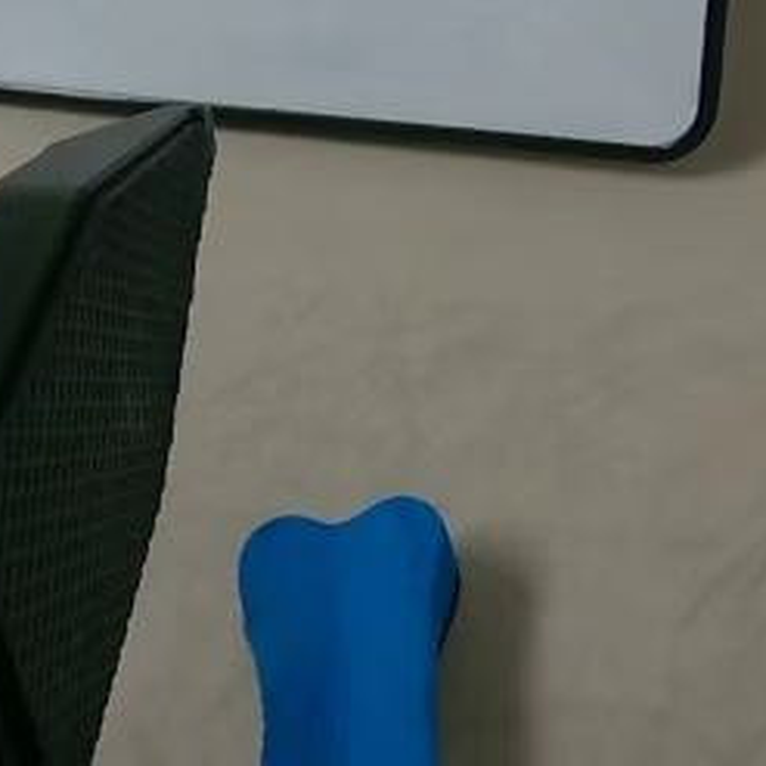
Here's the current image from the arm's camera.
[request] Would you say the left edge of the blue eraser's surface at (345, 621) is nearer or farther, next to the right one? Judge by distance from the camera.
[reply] Farther
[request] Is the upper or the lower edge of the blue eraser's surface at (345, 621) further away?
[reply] Upper
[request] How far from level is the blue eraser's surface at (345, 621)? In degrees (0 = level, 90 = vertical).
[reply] 7 degrees
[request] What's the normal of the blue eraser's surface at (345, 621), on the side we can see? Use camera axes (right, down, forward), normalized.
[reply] x=-0.21, y=-0.49, z=-0.85
